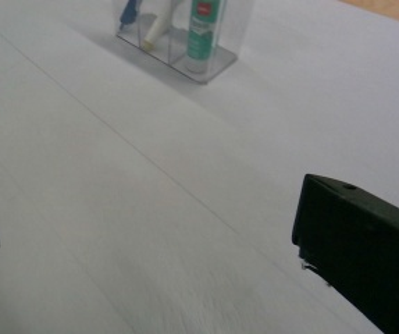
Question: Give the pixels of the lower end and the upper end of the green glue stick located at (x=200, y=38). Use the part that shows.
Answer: (x=196, y=72) and (x=205, y=0)

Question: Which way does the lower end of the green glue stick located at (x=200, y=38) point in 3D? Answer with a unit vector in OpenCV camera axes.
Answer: (-0.10, 0.53, 0.84)

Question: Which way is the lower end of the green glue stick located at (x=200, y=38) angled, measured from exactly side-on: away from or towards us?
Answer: Away

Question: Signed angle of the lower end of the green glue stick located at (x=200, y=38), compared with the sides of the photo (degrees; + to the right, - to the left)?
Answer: -7

